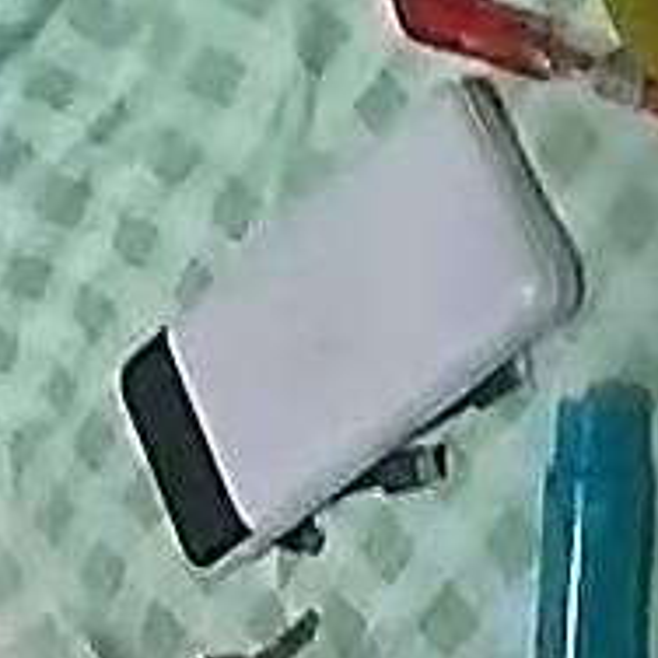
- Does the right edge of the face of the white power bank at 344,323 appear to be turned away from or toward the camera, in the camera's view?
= toward
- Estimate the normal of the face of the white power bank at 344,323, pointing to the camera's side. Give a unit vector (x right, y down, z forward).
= [-0.63, -0.04, -0.78]
